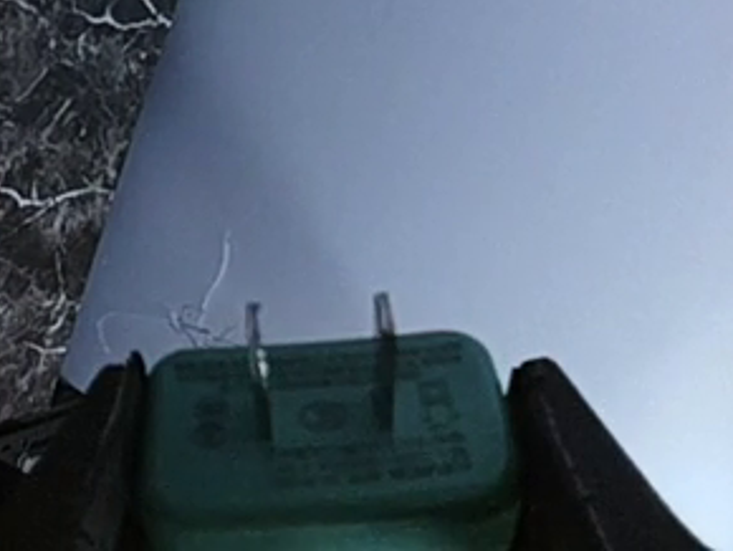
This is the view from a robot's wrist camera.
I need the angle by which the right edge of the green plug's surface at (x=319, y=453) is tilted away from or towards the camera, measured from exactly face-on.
Towards the camera by 4°
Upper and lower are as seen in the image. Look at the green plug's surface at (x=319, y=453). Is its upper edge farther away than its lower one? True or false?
True
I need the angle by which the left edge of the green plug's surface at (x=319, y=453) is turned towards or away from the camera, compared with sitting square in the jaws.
Away from the camera by 3°
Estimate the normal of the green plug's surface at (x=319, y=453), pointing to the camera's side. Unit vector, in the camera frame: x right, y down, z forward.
[-0.03, -0.44, -0.90]
